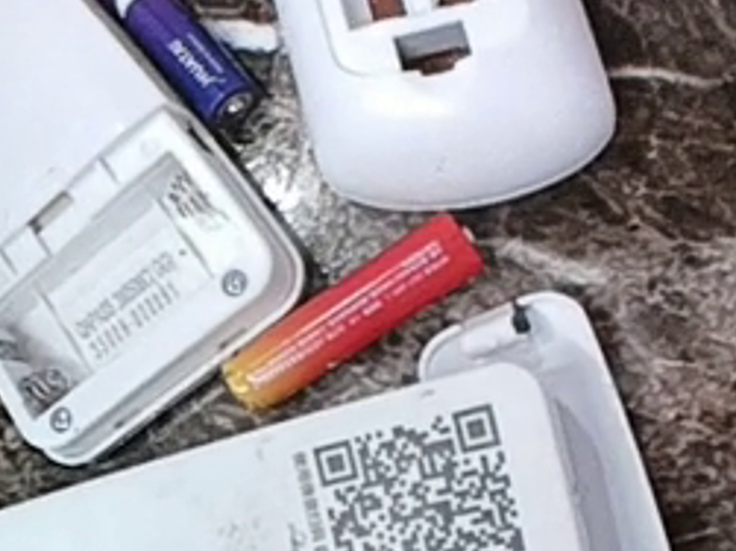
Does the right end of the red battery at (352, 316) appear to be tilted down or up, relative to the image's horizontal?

Up

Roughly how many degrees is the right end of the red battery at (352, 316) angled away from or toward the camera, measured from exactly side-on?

8 degrees toward

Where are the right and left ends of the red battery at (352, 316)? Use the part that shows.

(470, 237) and (236, 396)

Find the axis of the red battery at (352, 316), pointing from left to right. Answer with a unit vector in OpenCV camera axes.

[0.81, -0.57, -0.10]

